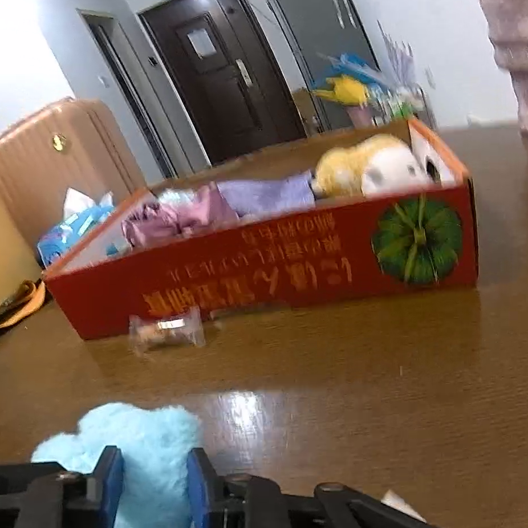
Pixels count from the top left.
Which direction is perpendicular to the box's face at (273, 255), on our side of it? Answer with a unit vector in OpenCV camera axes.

(-0.17, 0.50, -0.85)

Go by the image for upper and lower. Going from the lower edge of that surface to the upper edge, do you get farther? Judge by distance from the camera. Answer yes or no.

no

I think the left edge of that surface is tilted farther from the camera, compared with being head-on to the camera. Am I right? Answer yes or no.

yes

